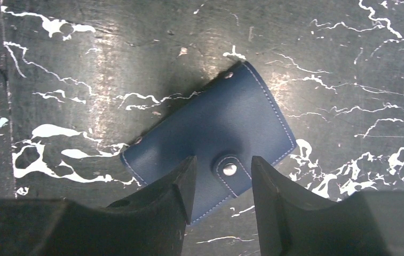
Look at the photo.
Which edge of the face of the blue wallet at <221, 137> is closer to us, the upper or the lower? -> The upper edge.
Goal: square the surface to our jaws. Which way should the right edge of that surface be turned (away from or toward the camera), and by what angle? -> Turn it toward the camera by 9 degrees.
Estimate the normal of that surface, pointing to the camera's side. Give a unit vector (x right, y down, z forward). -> x=0.07, y=0.27, z=-0.96
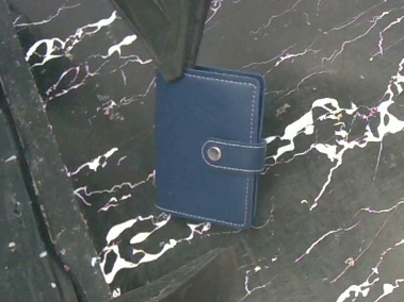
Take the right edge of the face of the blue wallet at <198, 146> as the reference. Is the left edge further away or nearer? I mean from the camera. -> Further away.
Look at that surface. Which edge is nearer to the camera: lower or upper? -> The upper edge.
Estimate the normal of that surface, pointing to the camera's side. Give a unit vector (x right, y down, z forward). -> x=-0.51, y=0.30, z=-0.81
